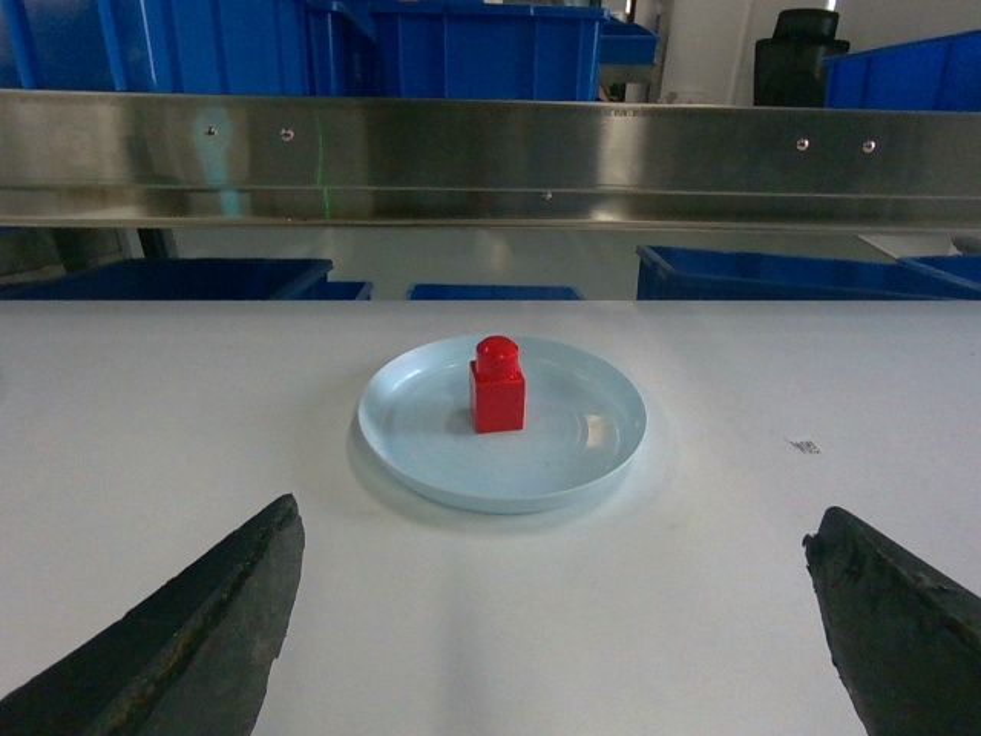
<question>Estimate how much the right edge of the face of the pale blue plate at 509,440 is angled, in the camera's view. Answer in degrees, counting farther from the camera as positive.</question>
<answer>4</answer>
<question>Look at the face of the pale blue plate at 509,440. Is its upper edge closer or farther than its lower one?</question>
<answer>Farther</answer>
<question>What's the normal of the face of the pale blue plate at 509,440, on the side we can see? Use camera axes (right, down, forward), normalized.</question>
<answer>[0.02, -0.84, -0.54]</answer>
